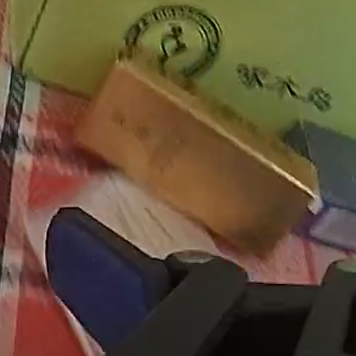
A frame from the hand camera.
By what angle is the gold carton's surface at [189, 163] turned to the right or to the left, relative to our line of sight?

Left by 4 degrees

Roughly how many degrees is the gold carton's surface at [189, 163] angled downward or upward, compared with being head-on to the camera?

Down by 16 degrees

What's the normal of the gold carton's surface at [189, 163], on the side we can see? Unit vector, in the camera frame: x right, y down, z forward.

x=-0.09, y=0.29, z=-0.95

